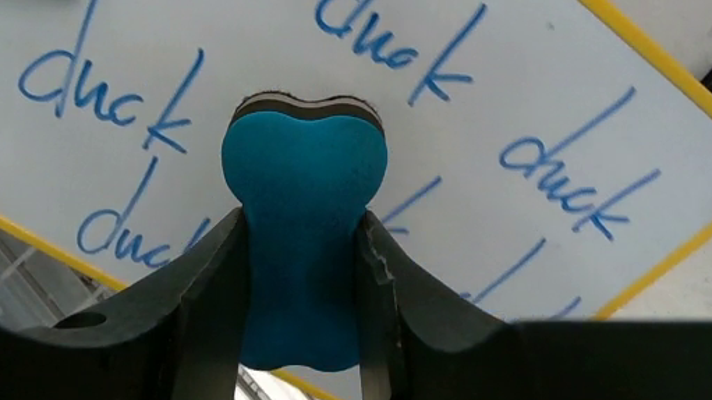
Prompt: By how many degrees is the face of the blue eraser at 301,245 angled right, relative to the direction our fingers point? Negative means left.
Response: 2

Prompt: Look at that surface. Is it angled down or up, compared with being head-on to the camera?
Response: down

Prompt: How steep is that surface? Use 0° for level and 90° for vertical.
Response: 24 deg

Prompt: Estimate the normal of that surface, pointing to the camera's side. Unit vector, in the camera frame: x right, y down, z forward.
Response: (0.08, 0.36, -0.93)

